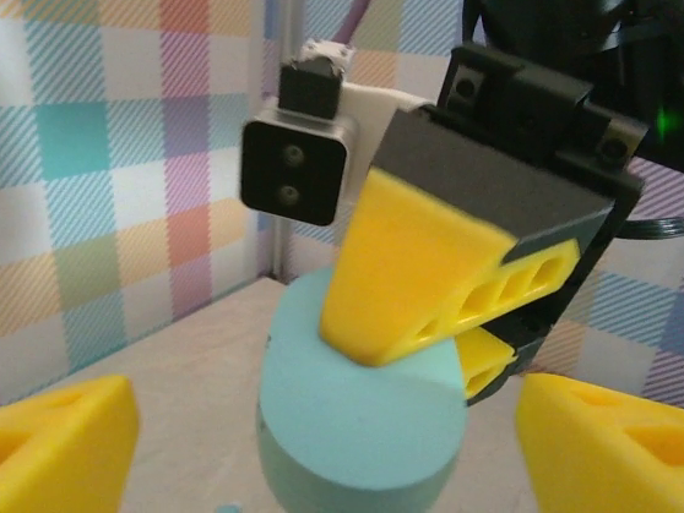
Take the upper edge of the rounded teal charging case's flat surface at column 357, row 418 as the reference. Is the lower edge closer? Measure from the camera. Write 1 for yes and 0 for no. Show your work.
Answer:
Normal (right, down, forward): x=0.17, y=-0.72, z=-0.68
Result: 1
